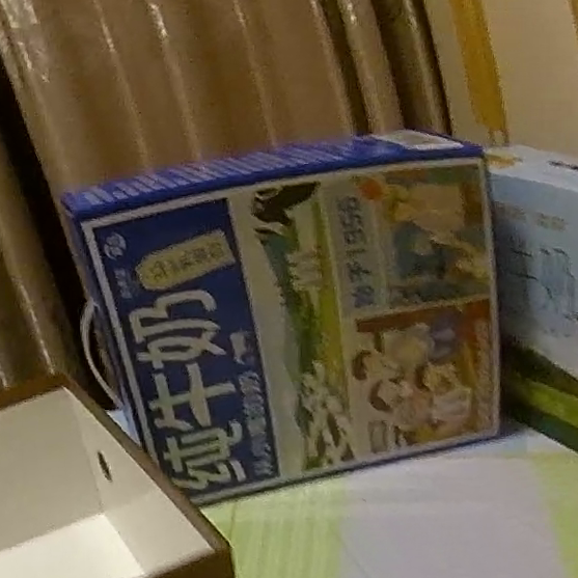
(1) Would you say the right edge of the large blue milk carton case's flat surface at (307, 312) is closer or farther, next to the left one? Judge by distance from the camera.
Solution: Farther.
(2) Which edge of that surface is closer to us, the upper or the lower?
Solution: Upper.
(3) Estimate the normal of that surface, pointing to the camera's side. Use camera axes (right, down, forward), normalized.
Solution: (0.33, 0.26, -0.91)
